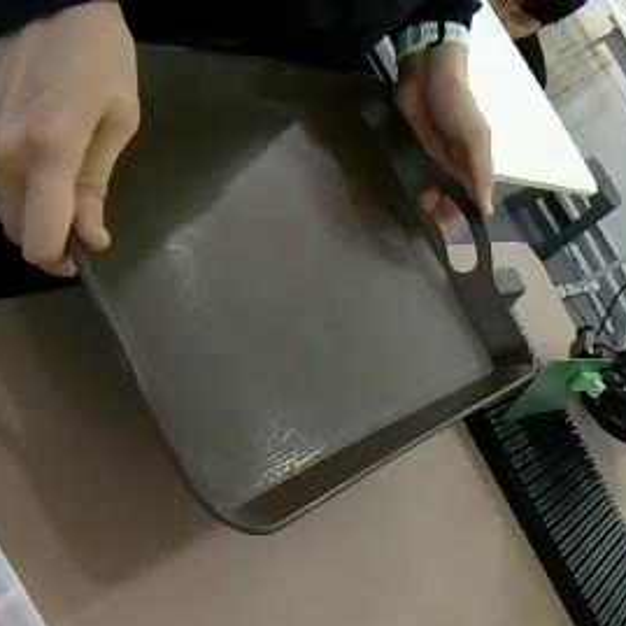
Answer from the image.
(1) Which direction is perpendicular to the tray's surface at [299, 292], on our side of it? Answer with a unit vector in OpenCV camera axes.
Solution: [0.67, -0.42, -0.62]
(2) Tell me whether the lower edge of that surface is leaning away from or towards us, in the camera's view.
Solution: towards
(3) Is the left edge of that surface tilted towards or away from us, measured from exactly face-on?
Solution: towards
